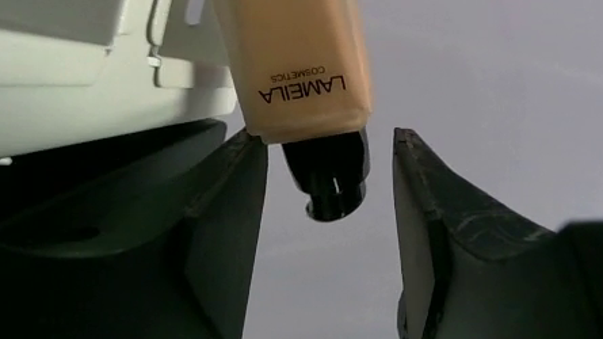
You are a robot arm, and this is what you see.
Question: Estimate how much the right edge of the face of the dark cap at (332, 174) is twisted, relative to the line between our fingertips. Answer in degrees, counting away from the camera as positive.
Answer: 12

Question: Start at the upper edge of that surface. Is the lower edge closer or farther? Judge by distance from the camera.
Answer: Farther

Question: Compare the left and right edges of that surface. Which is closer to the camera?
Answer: The left edge

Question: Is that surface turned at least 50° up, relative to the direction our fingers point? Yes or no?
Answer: No

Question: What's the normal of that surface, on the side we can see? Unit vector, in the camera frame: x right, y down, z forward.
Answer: (0.12, 0.54, -0.83)

